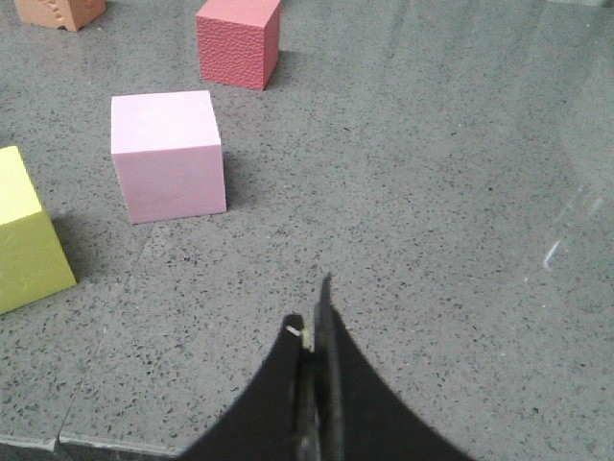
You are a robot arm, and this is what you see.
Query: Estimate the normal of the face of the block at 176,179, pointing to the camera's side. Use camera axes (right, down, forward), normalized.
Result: x=0.27, y=0.73, z=-0.63
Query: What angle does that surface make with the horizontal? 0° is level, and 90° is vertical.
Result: 89°
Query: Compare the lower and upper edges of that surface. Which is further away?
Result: the lower edge
